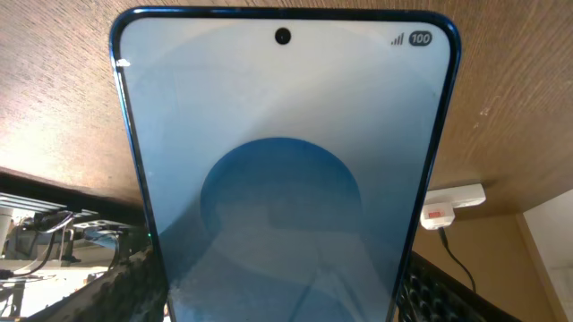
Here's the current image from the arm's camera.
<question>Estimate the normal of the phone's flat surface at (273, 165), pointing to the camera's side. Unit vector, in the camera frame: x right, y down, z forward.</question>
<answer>[-0.02, 0.40, -0.92]</answer>
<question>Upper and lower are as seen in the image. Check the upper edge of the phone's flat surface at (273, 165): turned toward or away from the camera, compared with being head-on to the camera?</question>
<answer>toward the camera</answer>
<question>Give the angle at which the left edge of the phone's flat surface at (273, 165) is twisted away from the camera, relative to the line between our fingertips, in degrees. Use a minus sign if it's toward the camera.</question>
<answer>1</answer>
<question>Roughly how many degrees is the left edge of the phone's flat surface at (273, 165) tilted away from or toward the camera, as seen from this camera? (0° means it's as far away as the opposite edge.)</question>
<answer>away from the camera by 4°</answer>
